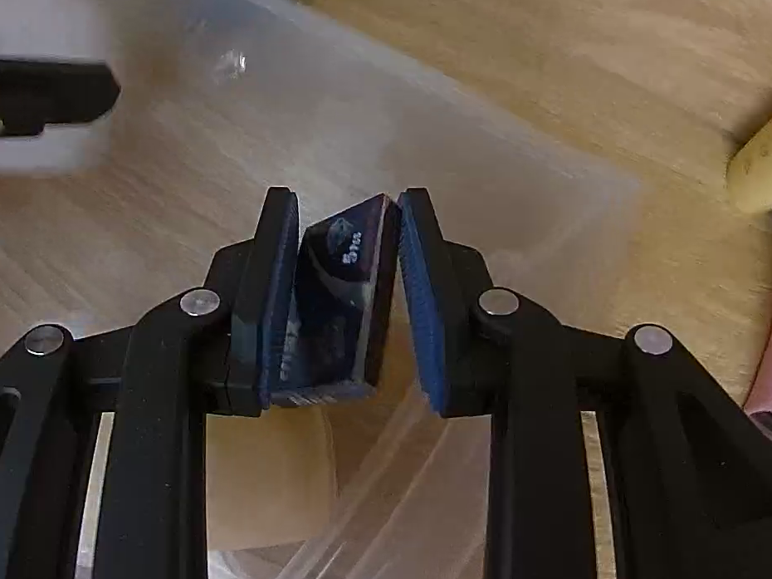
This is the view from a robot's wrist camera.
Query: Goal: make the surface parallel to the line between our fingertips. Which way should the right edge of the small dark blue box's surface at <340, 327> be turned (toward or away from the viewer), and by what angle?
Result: Turn it away from the viewer by 30 degrees.
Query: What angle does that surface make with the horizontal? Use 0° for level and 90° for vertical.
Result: 42 degrees.
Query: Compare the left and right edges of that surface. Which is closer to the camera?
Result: Right.
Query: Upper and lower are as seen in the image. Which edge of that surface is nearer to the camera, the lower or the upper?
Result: Lower.
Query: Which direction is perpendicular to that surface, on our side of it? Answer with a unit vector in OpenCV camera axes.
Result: [-0.44, -0.50, -0.74]
